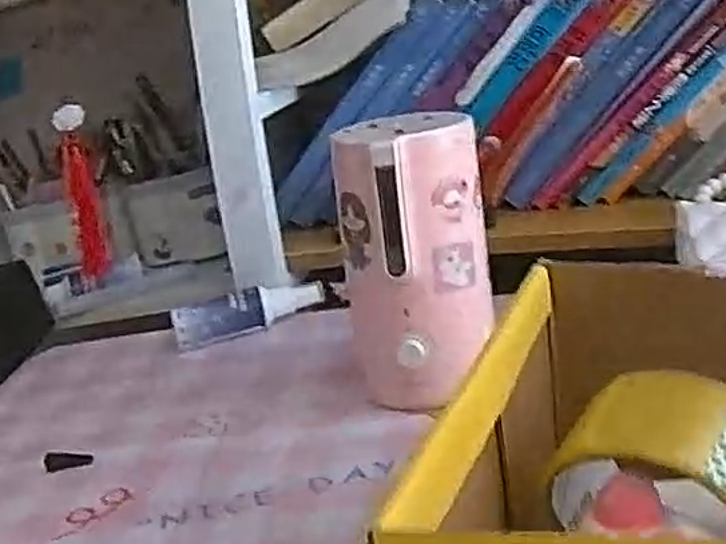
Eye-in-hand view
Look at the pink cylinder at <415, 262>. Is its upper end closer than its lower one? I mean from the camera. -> Yep.
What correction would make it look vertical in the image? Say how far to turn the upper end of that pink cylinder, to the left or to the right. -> Turn it to the right by 6°.
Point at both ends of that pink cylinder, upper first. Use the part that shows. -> <402, 115> and <432, 409>
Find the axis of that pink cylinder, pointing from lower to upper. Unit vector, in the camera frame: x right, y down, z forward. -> (-0.13, -0.95, -0.28)
